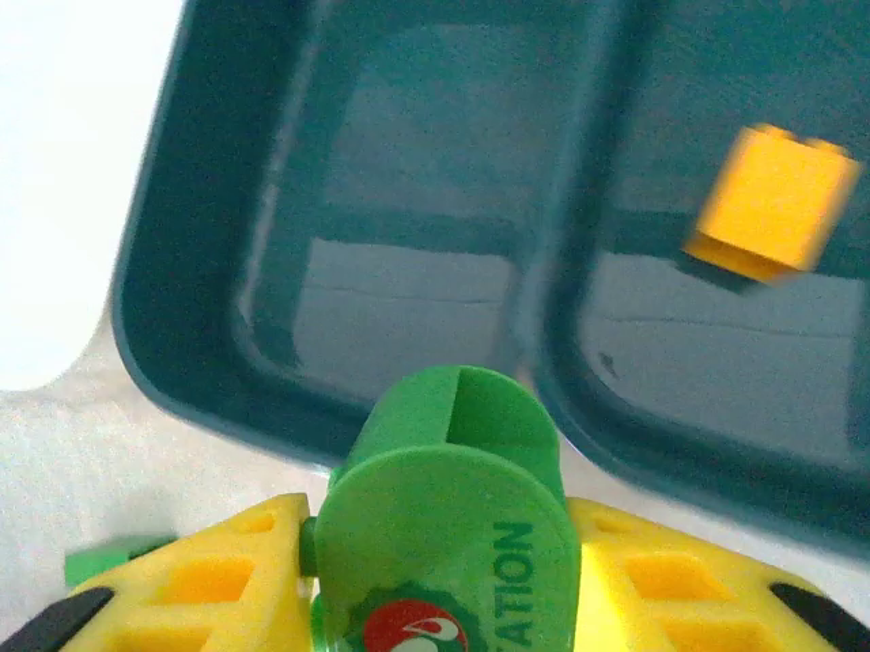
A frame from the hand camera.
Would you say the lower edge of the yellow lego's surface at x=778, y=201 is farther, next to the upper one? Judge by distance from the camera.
No
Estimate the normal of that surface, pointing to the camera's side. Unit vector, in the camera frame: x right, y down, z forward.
[-0.26, -0.08, -0.96]
